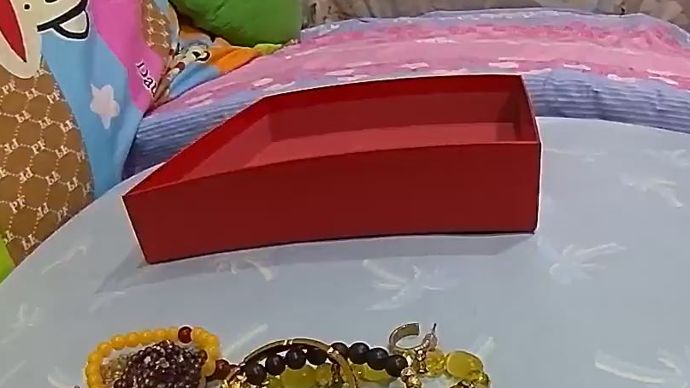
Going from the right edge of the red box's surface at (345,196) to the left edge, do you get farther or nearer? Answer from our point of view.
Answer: farther
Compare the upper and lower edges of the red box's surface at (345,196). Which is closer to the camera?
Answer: upper
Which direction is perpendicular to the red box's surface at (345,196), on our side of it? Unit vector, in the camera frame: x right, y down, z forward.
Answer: x=-0.22, y=0.41, z=-0.88
